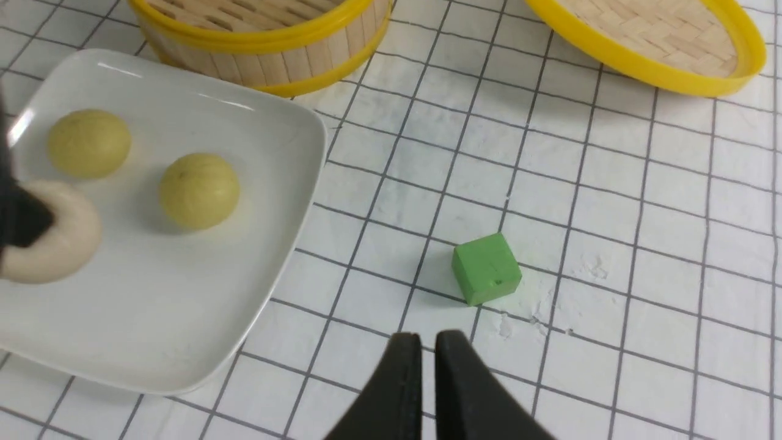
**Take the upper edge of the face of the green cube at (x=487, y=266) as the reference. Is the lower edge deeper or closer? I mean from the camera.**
Closer.

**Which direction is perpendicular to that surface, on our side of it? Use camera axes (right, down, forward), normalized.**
(-0.03, -0.43, -0.90)

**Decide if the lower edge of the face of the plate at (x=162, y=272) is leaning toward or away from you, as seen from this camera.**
Toward.

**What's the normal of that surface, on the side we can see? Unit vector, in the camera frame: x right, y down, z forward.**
(-0.03, -0.43, -0.90)

